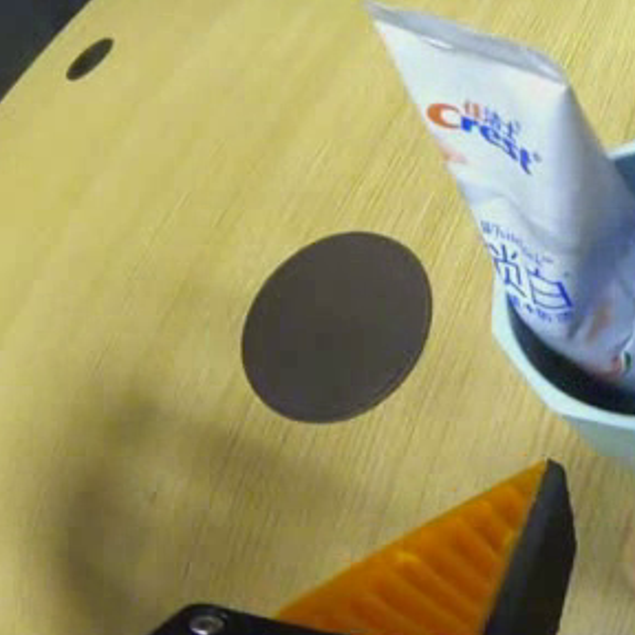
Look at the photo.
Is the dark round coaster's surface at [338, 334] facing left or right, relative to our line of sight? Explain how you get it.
Normal (right, down, forward): [-0.54, -0.40, -0.74]
Result: left
